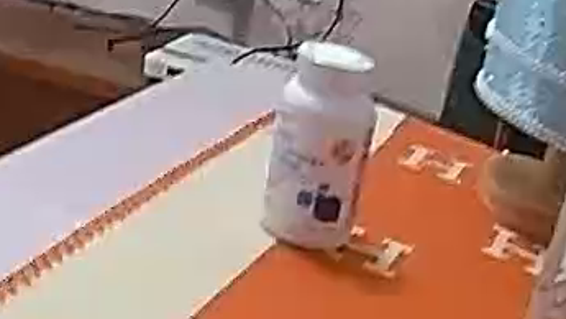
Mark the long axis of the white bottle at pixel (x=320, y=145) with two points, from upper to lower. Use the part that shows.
(x=335, y=43) and (x=301, y=246)

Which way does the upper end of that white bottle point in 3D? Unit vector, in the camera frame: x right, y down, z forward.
x=0.18, y=-0.95, z=-0.26

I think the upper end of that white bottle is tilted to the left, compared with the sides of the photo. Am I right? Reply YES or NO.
NO

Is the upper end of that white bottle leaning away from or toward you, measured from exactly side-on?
Toward.

